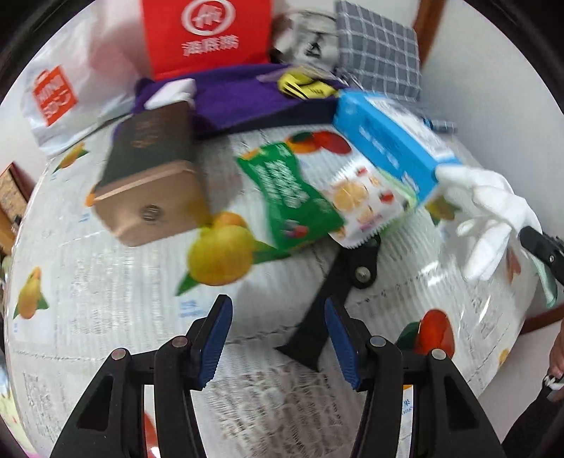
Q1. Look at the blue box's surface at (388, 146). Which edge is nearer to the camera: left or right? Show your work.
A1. Normal (right, down, forward): x=-0.89, y=0.38, z=-0.25
Result: right

